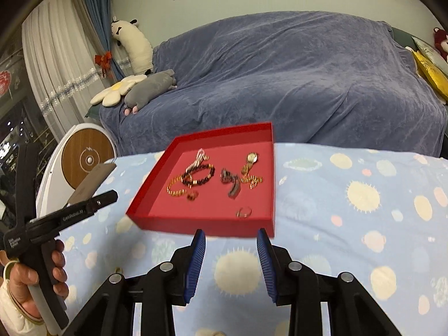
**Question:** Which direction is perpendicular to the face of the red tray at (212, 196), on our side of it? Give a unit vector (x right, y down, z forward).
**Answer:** (-0.27, -0.75, -0.60)

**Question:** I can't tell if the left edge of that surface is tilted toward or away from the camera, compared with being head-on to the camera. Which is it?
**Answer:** Away.

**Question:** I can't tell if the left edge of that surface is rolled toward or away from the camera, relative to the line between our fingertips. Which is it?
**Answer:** Away.

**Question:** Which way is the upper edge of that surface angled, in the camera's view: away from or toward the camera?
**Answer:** Away.

